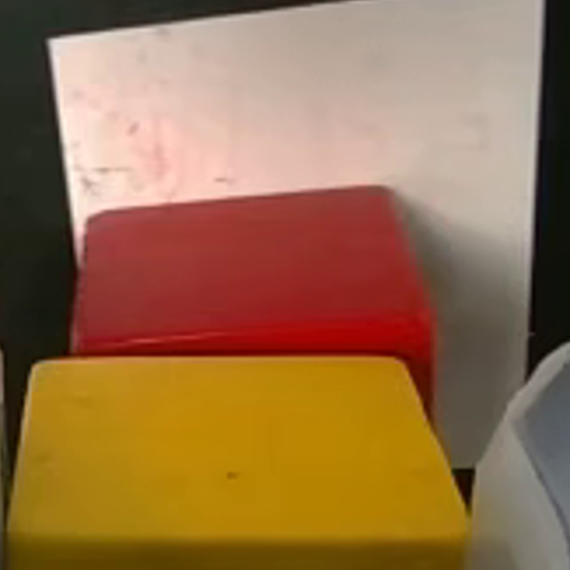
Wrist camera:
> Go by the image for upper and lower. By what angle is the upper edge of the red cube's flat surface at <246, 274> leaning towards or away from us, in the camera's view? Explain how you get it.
Normal (right, down, forward): (-0.04, -0.91, -0.42)
Result: 65° away from us
